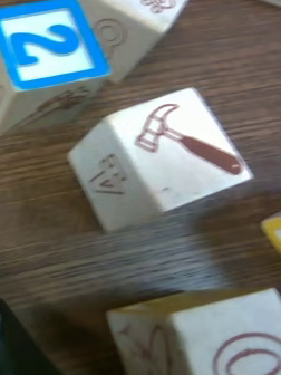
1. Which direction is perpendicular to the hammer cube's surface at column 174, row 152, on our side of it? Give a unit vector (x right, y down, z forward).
[0.46, -0.25, -0.85]
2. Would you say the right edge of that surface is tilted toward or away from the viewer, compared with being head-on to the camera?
Away
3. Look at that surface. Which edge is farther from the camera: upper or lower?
Upper
